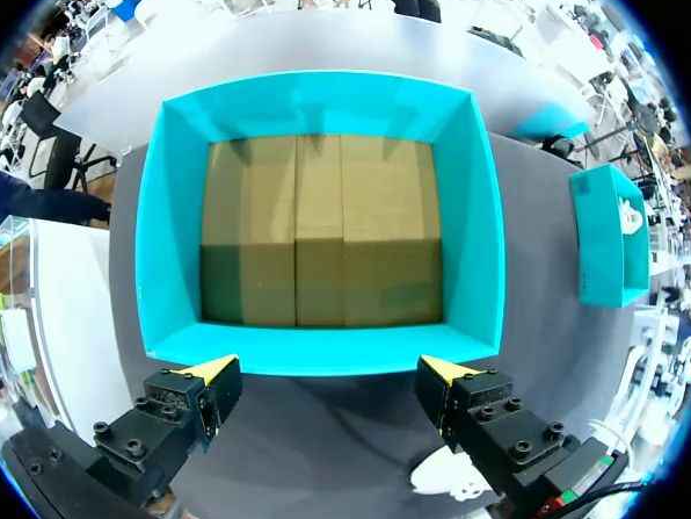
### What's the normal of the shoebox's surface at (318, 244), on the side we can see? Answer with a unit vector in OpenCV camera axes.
[0.07, -0.03, -1.00]

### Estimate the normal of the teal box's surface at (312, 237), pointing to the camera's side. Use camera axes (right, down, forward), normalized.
[0.07, -0.03, -1.00]

